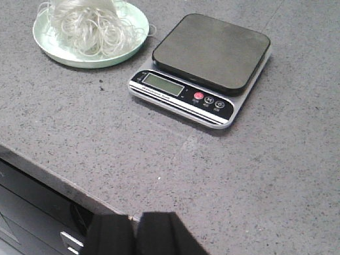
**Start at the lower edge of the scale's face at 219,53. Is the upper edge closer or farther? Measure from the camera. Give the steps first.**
Normal (right, down, forward): x=0.11, y=-0.65, z=-0.75
Result: farther

